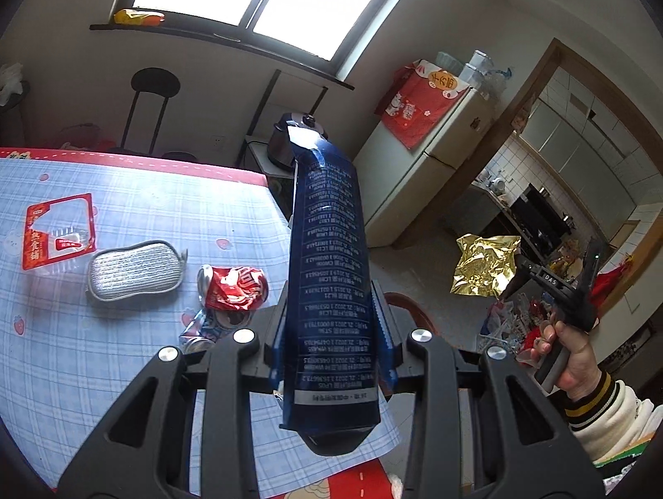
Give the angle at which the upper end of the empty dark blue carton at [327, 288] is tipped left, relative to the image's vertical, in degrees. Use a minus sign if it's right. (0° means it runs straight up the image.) 1
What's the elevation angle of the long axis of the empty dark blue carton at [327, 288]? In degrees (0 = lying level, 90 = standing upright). 16 degrees.
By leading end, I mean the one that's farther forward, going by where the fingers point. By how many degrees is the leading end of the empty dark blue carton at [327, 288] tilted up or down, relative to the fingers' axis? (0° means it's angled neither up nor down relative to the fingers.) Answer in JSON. {"direction": "up", "degrees": 44}
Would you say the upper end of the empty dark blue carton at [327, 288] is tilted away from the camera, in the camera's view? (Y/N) Y
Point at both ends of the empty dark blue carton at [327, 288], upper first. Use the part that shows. [324, 122] and [332, 450]
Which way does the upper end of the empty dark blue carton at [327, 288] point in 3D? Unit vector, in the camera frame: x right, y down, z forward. x=-0.03, y=-0.90, z=0.43
